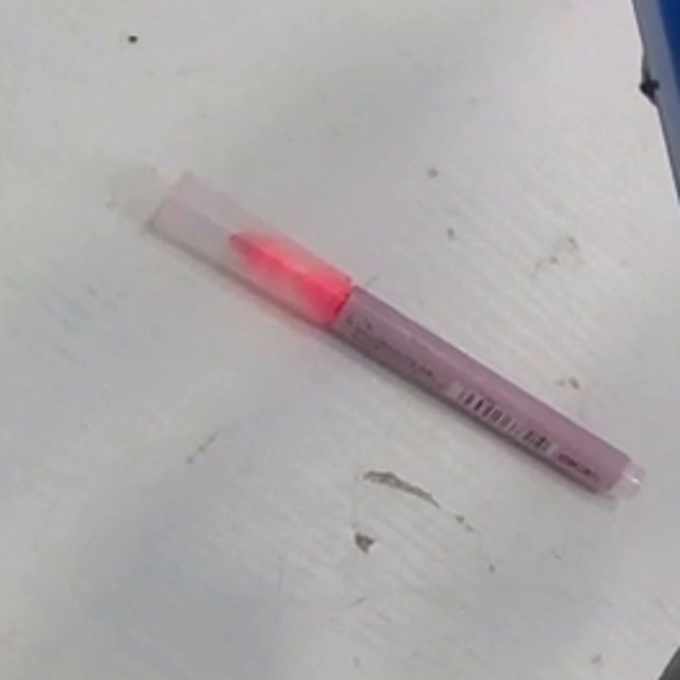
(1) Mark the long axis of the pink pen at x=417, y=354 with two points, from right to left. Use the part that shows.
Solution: x=635, y=491 and x=164, y=196
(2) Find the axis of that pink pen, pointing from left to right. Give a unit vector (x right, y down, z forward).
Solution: [0.84, 0.53, 0.06]
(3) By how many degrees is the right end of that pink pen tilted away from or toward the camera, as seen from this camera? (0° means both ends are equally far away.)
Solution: away from the camera by 7 deg
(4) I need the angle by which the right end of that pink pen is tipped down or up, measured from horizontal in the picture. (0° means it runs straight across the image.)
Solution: down by 32 deg
